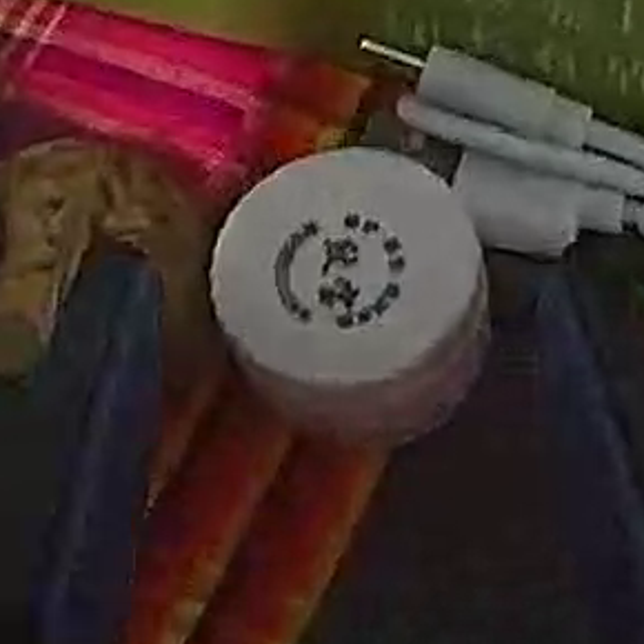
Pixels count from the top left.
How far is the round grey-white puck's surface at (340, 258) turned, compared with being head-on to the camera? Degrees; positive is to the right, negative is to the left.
-10
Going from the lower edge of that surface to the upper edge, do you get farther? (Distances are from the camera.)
yes
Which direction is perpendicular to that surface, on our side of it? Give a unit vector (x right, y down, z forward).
(-0.17, -0.41, -0.90)
